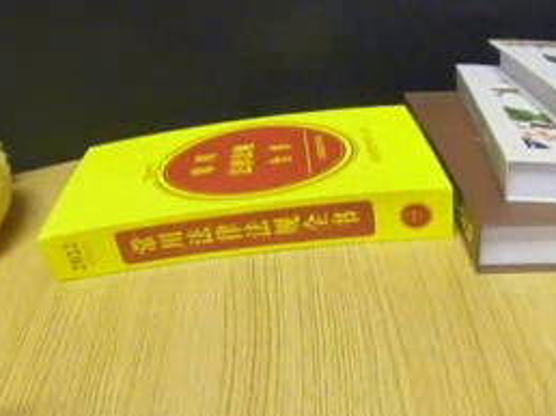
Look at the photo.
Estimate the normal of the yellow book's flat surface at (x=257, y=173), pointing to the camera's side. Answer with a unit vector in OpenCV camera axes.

(-0.15, -0.88, -0.45)

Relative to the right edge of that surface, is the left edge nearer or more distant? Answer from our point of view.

More distant

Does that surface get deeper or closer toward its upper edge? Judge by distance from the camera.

Deeper

